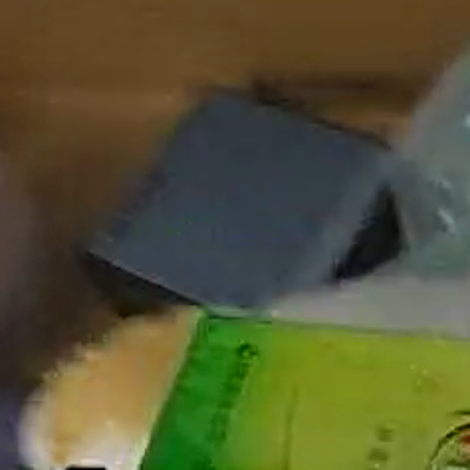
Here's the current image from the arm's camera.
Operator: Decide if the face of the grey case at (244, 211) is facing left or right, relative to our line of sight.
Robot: Left.
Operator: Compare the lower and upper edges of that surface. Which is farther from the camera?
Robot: Upper.
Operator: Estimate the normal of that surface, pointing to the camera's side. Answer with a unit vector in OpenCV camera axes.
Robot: [-0.28, -0.55, -0.79]
